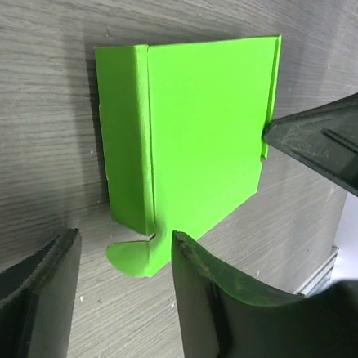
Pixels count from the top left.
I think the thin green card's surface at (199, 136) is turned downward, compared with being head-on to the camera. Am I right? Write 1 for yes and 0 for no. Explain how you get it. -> Normal (right, down, forward): (0.82, 0.22, -0.53)
Result: 1
